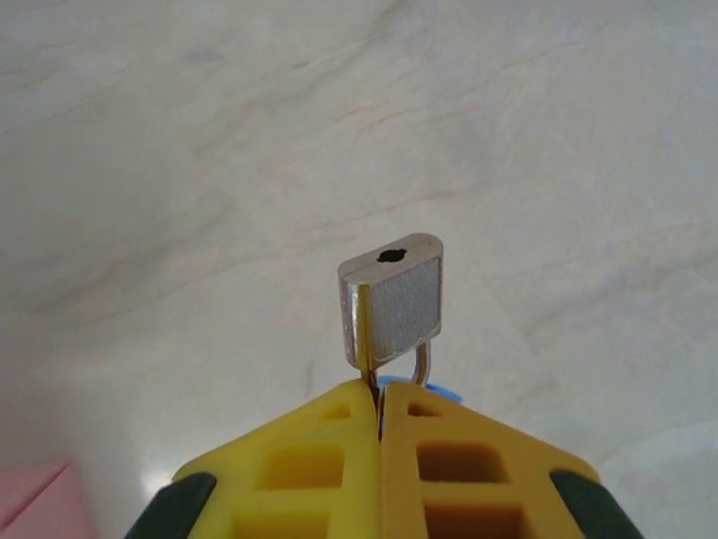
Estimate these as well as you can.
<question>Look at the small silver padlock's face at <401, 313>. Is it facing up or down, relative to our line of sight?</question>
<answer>Down.</answer>
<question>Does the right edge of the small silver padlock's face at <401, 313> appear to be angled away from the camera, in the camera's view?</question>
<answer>Yes.</answer>
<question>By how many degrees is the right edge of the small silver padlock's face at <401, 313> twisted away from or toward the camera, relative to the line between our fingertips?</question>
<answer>37 degrees away from the camera.</answer>
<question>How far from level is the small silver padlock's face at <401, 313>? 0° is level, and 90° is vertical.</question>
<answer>39 degrees.</answer>
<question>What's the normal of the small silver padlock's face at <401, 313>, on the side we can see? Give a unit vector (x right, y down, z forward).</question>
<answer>x=0.58, y=0.34, z=-0.74</answer>
